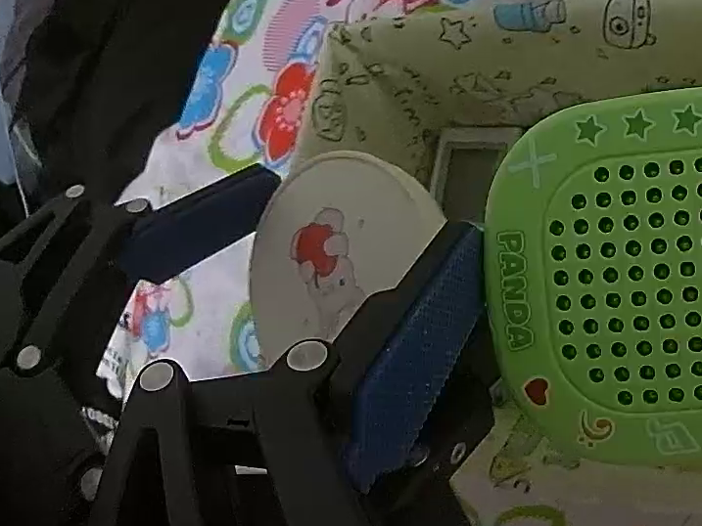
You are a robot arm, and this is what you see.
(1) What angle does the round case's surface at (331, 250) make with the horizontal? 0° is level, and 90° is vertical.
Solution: 6°
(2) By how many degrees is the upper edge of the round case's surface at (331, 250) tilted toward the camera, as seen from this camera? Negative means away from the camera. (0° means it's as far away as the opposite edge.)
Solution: -7
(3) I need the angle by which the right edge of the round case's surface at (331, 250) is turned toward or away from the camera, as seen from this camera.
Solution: Toward by 40°
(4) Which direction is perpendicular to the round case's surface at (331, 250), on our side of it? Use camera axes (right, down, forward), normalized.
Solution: [-0.61, -0.07, -0.79]
